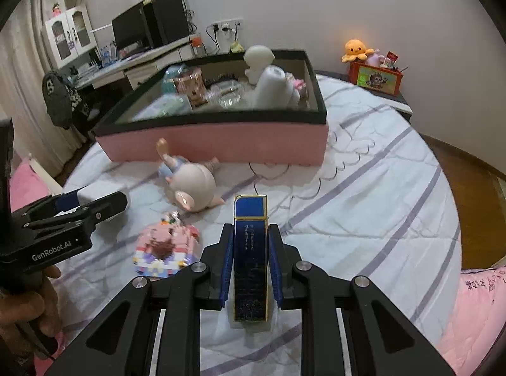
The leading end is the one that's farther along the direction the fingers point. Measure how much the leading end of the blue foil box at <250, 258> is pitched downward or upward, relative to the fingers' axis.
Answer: Upward by 56 degrees.
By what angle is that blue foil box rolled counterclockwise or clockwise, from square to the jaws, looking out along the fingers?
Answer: Counterclockwise by 1 degree.
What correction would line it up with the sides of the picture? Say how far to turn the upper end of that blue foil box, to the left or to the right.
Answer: Turn it to the right by 1 degree.
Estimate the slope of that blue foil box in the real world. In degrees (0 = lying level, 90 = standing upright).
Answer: 20 degrees.
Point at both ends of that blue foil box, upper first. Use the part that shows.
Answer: <249, 195> and <251, 321>
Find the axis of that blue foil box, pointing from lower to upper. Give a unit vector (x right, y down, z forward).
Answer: (-0.02, -0.95, 0.30)
